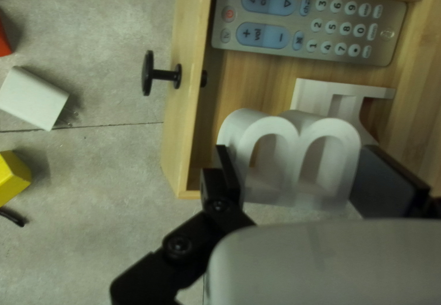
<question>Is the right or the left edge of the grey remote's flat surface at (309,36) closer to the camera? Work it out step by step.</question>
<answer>Normal (right, down, forward): x=0.28, y=0.30, z=-0.91
Result: the left edge</answer>
